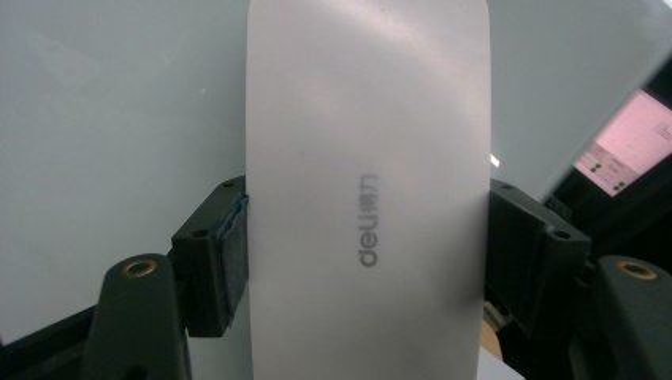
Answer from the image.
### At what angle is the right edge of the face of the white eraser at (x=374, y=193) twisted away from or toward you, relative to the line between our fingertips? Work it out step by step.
Normal (right, down, forward): [0.00, 0.01, -1.00]
Line between the fingertips: [1.00, 0.01, 0.01]
Result: 1 degree toward

